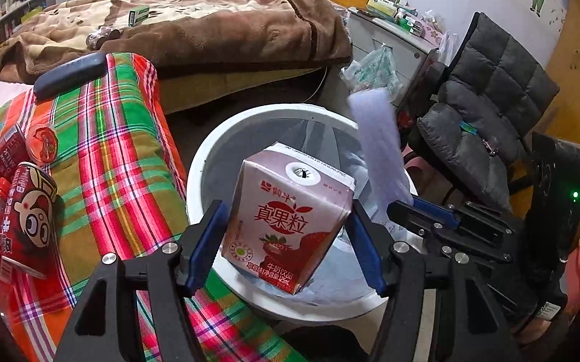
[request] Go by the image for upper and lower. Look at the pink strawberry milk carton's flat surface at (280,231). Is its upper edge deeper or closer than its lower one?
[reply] closer
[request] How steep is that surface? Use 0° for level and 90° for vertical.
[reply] 62°
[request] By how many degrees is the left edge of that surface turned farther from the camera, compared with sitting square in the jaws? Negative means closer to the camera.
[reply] 15
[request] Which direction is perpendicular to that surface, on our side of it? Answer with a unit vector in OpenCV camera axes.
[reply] [-0.24, 0.29, -0.93]
